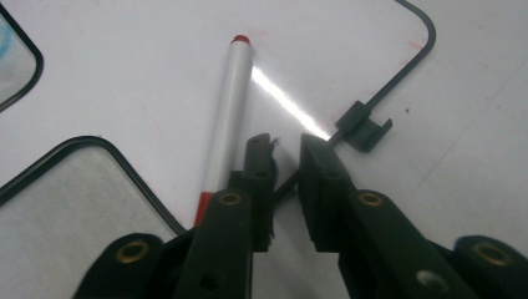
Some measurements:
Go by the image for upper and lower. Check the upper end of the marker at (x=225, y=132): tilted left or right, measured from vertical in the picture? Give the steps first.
Ends: upper (x=247, y=36); lower (x=203, y=226)
Result: Right.
